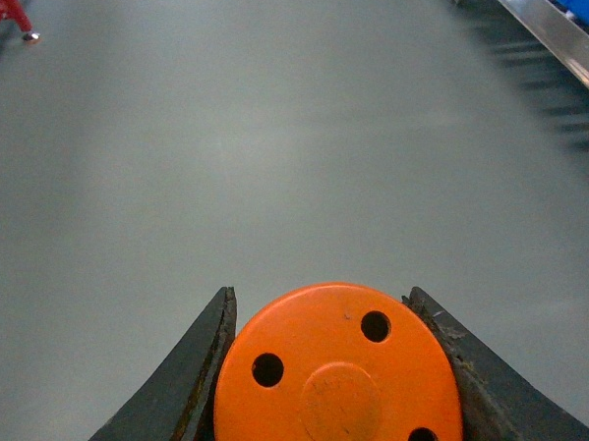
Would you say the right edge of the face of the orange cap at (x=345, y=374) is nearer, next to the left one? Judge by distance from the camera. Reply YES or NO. NO
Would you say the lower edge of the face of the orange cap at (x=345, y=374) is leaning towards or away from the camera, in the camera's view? Towards.
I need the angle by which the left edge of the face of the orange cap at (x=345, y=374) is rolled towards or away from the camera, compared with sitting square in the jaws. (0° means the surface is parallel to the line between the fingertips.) 2° towards.
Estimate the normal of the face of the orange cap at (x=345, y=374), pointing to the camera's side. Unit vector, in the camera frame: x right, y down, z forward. (0.07, -0.49, -0.87)
